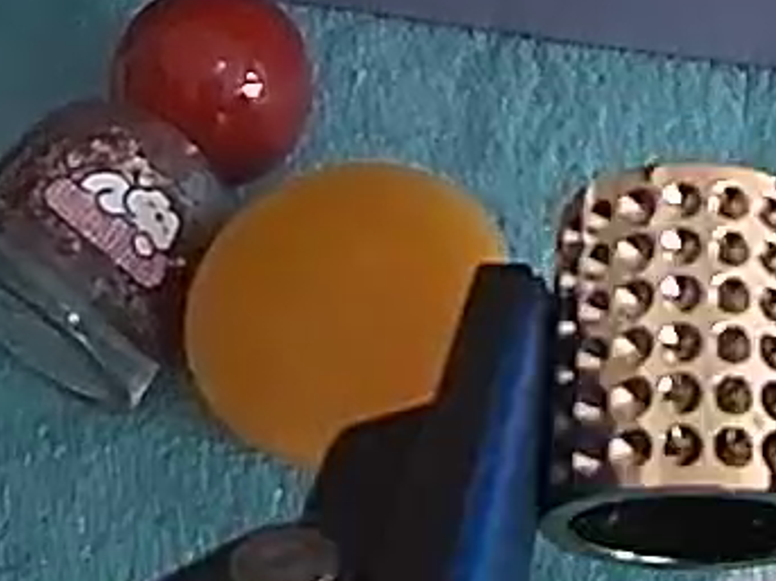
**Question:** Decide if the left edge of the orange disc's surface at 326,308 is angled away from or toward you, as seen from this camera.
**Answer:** Away from me

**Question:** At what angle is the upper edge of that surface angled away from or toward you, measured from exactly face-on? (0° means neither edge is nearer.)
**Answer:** Away from me by 28°

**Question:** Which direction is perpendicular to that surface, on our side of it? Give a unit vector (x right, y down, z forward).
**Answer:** (-0.27, -0.46, -0.85)

